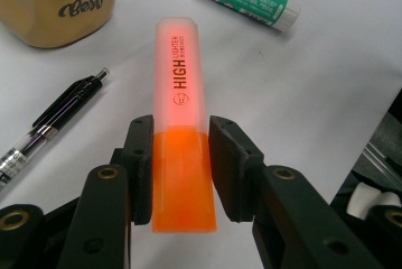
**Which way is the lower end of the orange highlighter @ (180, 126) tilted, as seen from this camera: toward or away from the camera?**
toward

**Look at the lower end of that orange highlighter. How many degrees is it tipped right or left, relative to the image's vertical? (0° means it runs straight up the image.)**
3° right

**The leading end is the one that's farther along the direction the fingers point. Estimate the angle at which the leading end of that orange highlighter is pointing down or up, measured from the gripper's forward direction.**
43° up

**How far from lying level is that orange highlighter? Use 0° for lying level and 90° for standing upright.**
7°

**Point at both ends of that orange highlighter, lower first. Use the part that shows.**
(184, 232) and (175, 17)

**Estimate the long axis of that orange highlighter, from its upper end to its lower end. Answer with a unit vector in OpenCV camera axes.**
(0.08, 0.87, -0.48)

